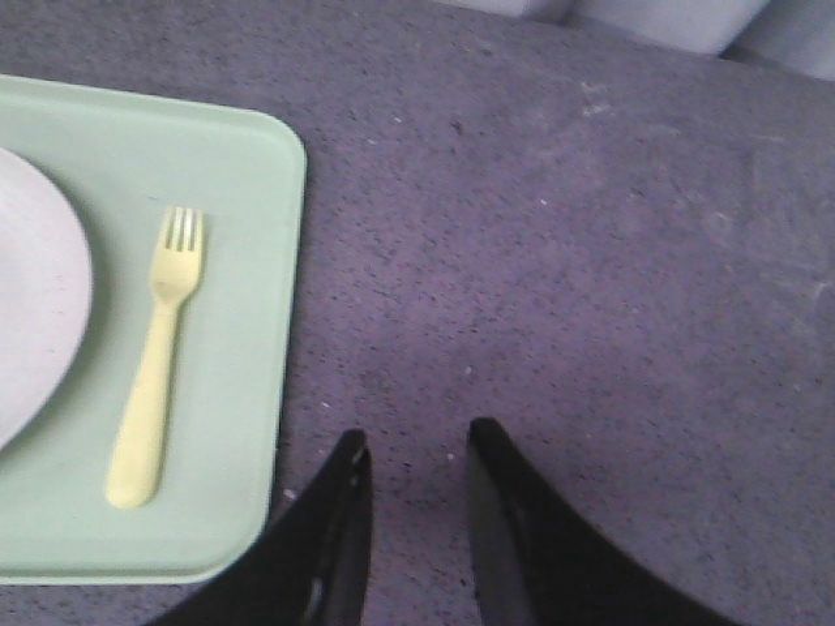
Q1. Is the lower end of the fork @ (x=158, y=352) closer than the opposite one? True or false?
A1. true

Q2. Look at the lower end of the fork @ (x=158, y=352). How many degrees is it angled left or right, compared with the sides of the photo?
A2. 12 degrees left

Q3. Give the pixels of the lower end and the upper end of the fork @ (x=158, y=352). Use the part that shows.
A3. (x=126, y=508) and (x=187, y=207)

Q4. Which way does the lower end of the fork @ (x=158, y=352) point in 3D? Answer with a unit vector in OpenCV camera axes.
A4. (-0.02, 0.92, -0.40)

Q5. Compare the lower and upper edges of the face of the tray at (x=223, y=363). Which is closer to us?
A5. lower

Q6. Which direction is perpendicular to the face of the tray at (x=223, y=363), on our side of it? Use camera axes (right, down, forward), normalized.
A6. (0.21, -0.37, -0.91)

